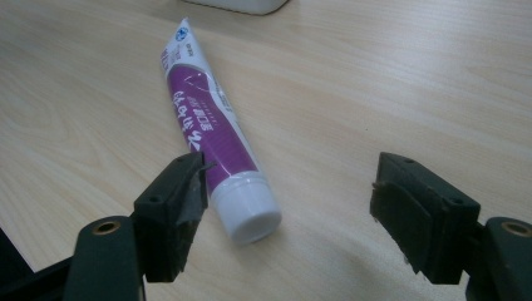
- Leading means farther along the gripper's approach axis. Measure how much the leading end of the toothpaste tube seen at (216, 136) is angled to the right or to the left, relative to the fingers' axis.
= left by 28 deg
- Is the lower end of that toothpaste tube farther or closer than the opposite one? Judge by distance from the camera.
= closer
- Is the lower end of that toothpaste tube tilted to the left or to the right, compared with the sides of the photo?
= right
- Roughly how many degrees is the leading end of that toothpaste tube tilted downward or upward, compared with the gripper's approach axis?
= up by 30 deg
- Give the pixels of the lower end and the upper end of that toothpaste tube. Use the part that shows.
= (264, 236) and (164, 26)
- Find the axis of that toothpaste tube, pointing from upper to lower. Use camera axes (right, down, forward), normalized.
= [0.42, 0.68, -0.60]
